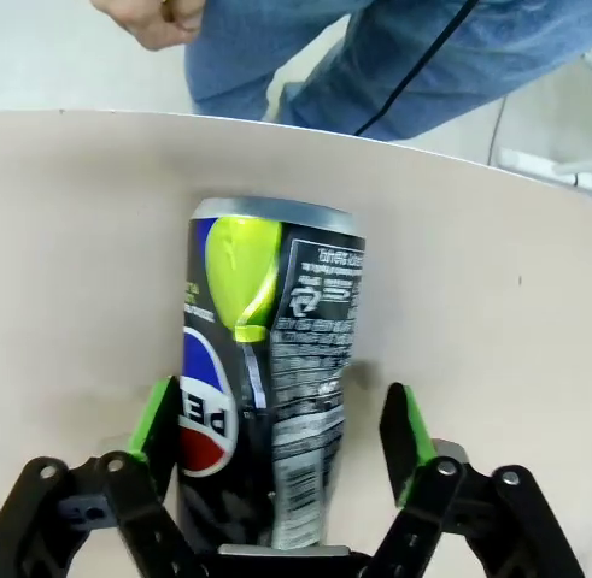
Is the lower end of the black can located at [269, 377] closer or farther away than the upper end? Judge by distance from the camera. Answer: Farther away.
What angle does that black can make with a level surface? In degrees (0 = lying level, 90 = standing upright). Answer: 6°.
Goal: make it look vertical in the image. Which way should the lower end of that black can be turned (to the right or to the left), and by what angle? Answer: Turn it 4° to the right.
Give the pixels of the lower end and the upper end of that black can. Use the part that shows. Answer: [256, 555] and [279, 198]
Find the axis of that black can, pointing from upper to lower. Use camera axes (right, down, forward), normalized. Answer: (-0.06, 0.99, 0.15)
